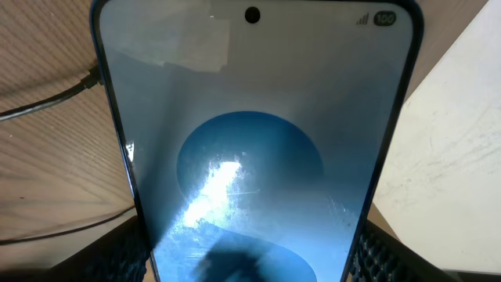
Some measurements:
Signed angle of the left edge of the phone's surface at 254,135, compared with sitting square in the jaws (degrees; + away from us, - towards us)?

2

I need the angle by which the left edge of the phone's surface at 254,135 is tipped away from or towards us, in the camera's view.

2° away.

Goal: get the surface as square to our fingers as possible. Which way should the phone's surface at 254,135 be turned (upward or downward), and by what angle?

Turn it 2° down.

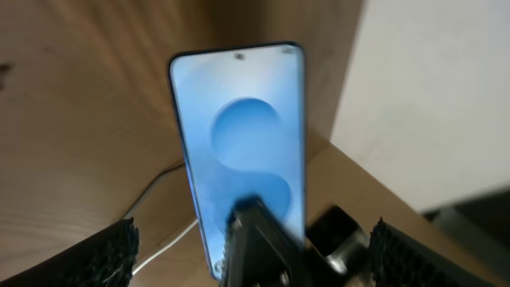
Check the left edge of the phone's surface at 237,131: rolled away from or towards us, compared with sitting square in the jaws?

Towards.

